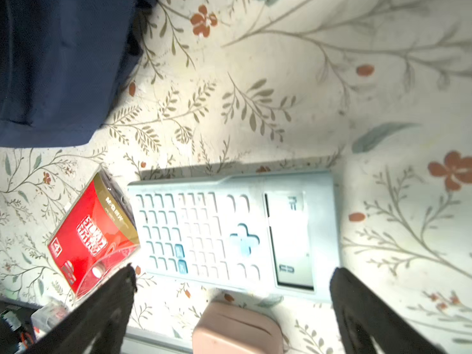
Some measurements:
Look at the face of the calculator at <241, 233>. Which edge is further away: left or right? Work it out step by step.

Normal (right, down, forward): (-0.39, 0.26, -0.88)
Result: Left

